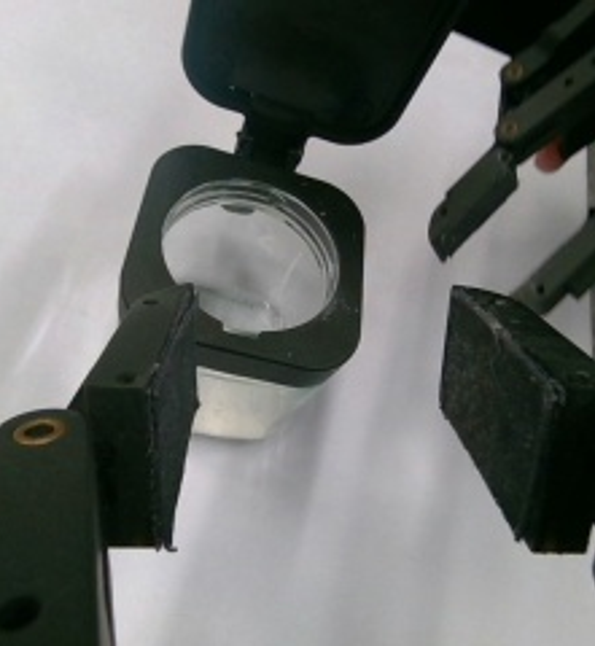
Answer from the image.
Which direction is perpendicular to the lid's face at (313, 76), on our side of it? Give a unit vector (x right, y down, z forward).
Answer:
[-0.09, 0.85, -0.53]
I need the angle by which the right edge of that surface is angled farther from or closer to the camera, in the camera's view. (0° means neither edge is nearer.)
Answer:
closer to the camera by 5 degrees
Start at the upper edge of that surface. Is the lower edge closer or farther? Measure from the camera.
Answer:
farther
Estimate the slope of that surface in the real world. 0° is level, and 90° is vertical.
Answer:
88 degrees
